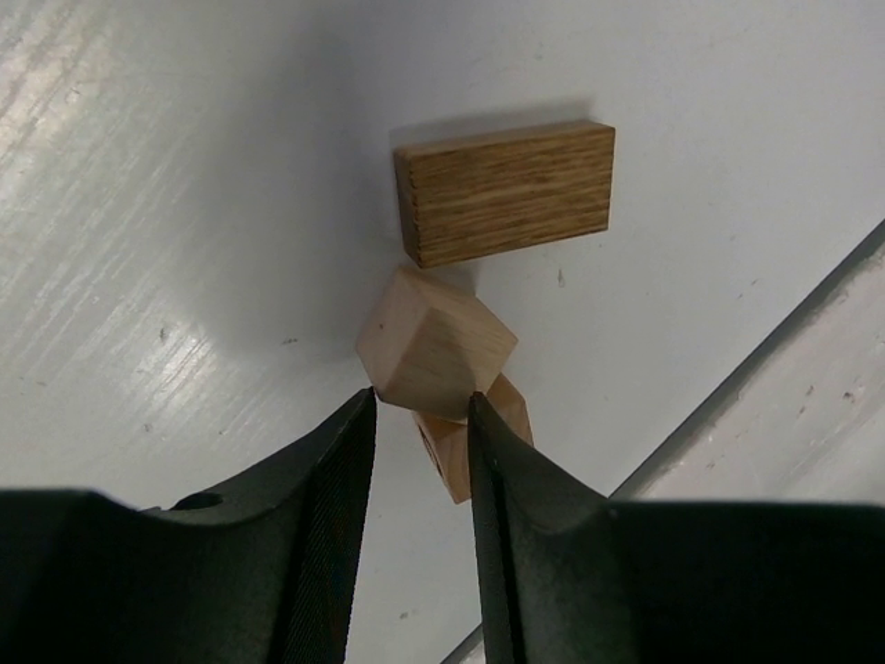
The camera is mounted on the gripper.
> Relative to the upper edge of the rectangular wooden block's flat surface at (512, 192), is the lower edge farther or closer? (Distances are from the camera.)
farther
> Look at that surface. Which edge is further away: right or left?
right
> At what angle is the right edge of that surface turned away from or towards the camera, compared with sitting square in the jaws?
20° away
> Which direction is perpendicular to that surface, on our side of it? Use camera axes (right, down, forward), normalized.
[0.34, 0.44, -0.83]
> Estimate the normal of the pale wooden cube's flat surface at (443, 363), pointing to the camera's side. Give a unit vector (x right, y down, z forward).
[0.28, 0.38, -0.88]
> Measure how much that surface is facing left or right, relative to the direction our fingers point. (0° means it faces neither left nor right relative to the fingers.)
19° right
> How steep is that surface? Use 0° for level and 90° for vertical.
6°
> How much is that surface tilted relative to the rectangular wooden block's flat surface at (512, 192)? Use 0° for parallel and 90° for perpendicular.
5°
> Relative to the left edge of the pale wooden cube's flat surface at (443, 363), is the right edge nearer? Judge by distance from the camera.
no
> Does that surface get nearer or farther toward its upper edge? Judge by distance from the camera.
nearer
